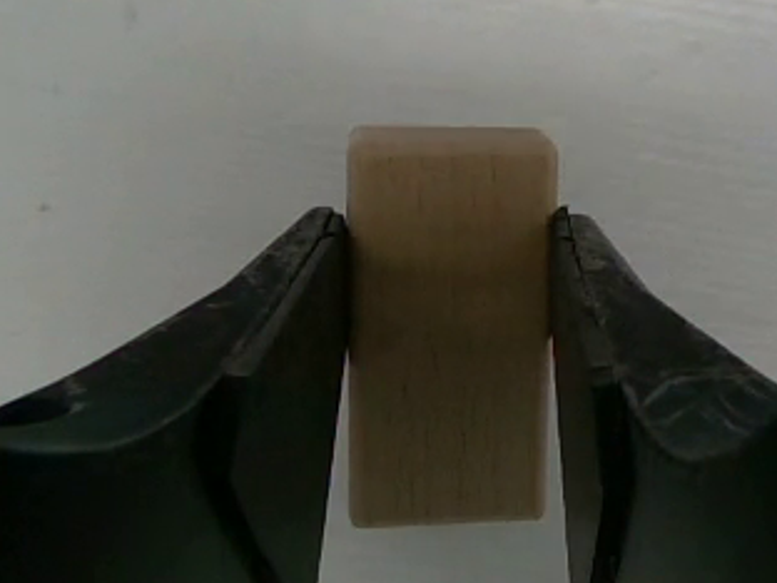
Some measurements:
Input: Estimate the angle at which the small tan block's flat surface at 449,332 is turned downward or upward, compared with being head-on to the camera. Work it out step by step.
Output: Normal (right, down, forward): [-0.03, 0.32, -0.95]
Result: down by 21 degrees
